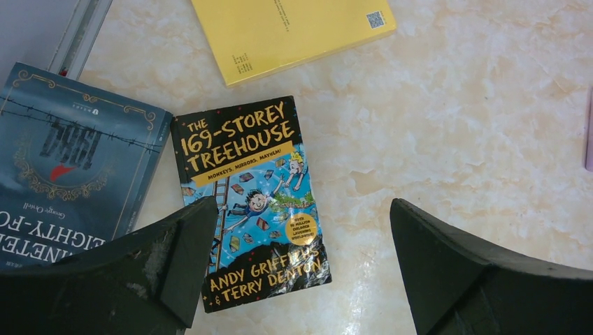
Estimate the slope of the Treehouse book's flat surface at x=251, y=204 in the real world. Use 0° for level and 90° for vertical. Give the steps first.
Normal (right, down, forward): (0.11, -0.08, -0.99)
Up: (0.15, -0.10, -0.98)
Result: 3 degrees

